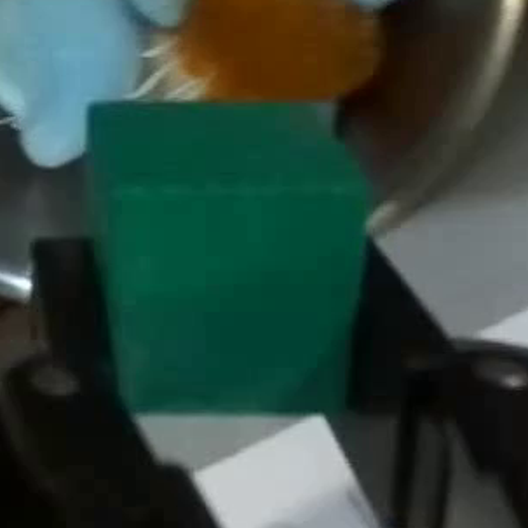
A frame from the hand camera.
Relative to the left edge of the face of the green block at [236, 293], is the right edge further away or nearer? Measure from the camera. further away
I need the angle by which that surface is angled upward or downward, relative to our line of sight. down by 24 degrees
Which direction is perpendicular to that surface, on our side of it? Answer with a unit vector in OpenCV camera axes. (0.16, 0.38, -0.91)
